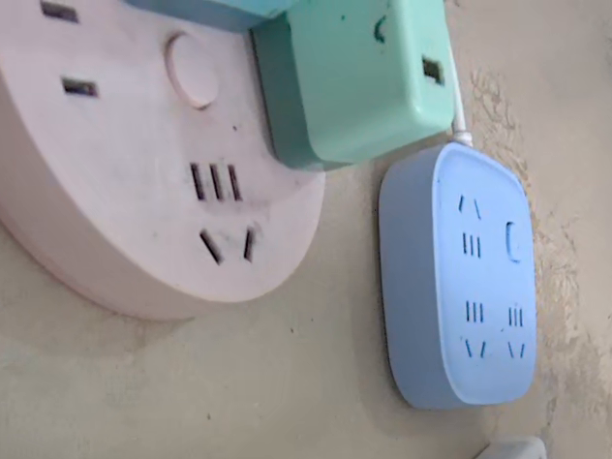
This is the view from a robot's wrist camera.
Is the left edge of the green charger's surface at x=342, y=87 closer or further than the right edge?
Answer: Further
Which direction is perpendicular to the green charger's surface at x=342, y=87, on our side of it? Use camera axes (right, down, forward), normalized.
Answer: (-0.55, 0.14, -0.82)
